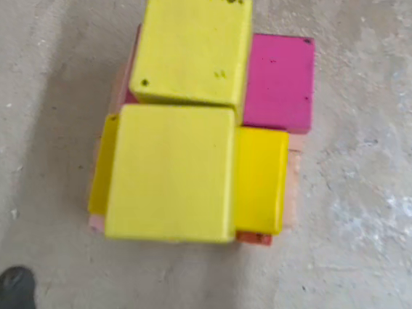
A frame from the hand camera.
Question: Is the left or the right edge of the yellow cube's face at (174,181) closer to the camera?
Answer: the right edge

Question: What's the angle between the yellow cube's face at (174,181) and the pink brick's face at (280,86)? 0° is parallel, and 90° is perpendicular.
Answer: 2 degrees

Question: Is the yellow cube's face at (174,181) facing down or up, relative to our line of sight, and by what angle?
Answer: 6 degrees up

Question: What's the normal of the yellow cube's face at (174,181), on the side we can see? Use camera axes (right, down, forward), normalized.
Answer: [-0.10, -0.15, -0.98]

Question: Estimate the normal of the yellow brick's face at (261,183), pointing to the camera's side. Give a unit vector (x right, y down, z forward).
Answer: [-0.07, -0.11, -0.99]

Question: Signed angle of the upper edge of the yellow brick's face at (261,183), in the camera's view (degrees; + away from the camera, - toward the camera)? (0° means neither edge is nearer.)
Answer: 3

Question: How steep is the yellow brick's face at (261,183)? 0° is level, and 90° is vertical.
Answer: 3 degrees

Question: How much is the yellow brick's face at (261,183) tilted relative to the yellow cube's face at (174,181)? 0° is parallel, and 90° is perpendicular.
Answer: 3 degrees

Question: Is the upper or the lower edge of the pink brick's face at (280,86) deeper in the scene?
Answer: the upper edge

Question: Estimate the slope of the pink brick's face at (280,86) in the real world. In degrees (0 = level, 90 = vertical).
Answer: 2 degrees

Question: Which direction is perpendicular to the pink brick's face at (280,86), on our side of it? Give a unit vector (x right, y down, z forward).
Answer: [-0.07, -0.12, -0.99]

